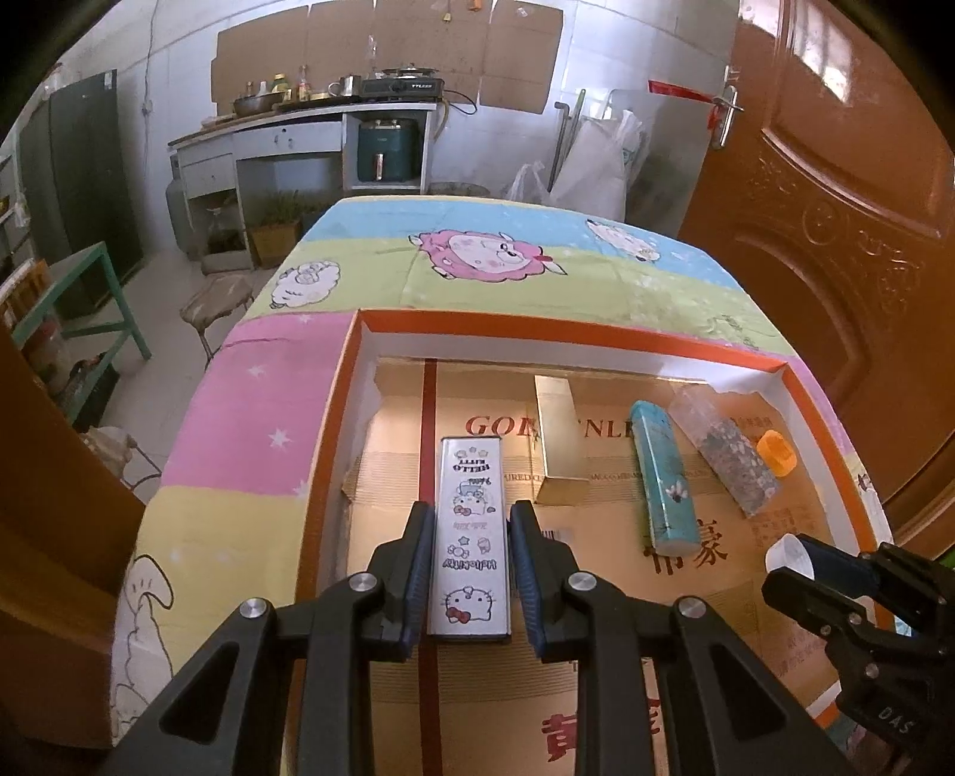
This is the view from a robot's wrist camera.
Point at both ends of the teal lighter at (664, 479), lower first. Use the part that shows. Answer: (679, 560) and (644, 398)
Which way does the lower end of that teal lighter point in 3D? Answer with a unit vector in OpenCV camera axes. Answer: (-0.12, 0.66, -0.74)
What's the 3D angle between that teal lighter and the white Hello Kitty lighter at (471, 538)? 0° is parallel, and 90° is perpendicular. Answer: 7°
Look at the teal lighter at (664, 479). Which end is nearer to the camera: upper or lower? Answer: lower
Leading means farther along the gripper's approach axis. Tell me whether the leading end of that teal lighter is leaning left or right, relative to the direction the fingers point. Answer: right
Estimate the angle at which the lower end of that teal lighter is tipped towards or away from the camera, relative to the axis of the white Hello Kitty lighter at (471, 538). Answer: 5° towards
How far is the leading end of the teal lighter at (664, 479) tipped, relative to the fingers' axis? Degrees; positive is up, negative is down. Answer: 31
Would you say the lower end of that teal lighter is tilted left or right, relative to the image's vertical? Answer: right
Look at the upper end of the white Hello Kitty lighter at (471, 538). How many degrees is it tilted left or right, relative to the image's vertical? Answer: 1° right
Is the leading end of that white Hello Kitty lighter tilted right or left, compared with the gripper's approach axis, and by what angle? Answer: 1° right
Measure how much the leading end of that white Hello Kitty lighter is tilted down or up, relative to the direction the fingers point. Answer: 33° up
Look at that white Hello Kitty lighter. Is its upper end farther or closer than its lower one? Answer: farther
